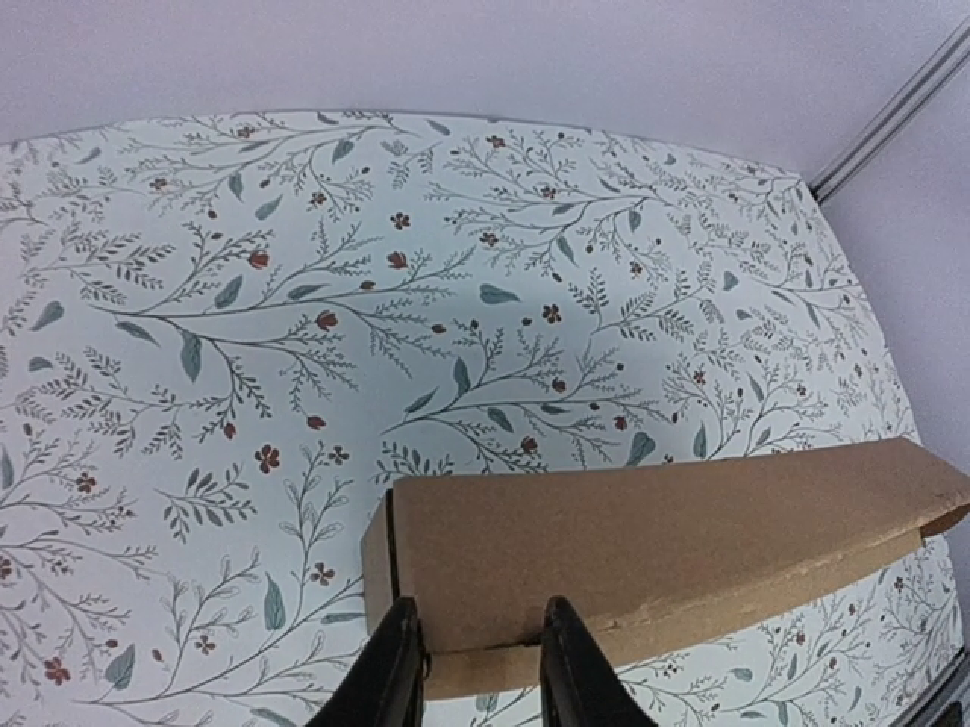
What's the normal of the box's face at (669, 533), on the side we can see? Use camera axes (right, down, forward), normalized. [0.14, -0.88, -0.46]
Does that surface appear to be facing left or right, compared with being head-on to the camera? Right
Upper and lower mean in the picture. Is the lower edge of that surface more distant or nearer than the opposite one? Nearer
